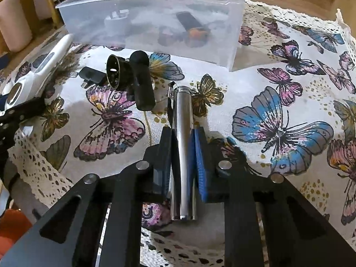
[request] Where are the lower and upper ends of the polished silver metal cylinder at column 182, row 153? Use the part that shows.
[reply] column 183, row 220 and column 181, row 86
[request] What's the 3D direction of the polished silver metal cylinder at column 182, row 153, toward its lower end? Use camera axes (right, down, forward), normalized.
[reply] (0.00, 0.89, -0.46)
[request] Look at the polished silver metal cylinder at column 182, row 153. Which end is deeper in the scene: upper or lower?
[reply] The upper end
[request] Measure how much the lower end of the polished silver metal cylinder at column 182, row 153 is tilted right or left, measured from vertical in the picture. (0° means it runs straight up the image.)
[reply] 1 degree right
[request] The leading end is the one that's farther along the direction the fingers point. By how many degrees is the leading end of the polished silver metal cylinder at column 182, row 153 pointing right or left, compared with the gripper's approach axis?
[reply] 1 degree left
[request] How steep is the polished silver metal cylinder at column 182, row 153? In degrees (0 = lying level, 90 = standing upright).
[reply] 0 degrees
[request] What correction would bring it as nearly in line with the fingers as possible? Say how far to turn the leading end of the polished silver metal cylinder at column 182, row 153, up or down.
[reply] Turn it 34 degrees down
